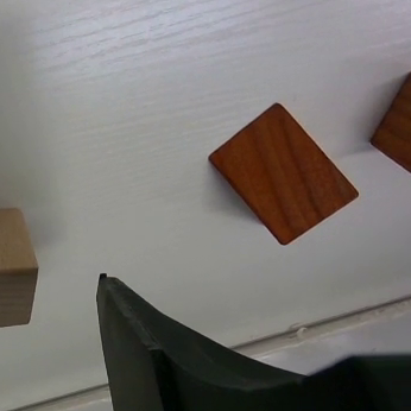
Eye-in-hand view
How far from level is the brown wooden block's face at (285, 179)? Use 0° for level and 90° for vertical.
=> 45°
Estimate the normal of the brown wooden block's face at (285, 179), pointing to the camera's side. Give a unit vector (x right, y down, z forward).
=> [0.04, 0.10, -0.99]
